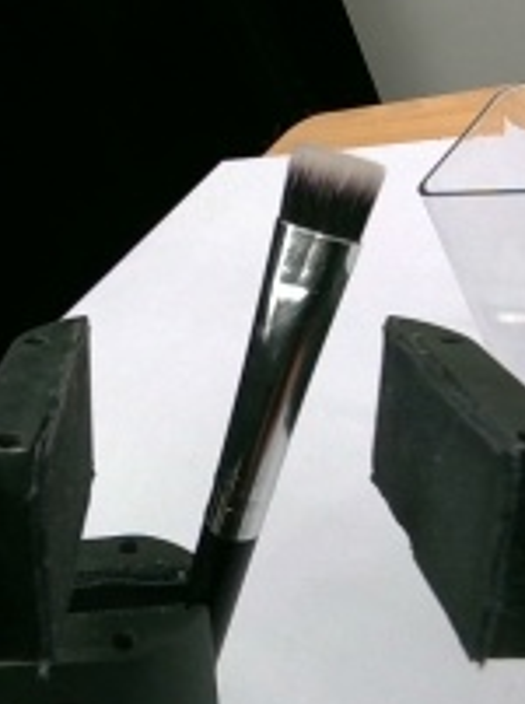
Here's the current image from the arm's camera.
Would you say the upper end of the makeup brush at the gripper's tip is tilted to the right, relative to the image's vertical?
yes
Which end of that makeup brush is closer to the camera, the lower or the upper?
upper
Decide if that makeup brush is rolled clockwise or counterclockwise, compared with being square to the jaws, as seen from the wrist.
CW
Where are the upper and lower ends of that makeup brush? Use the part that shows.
(342, 153) and (199, 642)
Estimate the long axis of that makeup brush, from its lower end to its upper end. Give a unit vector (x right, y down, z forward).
[0.25, -0.88, -0.41]
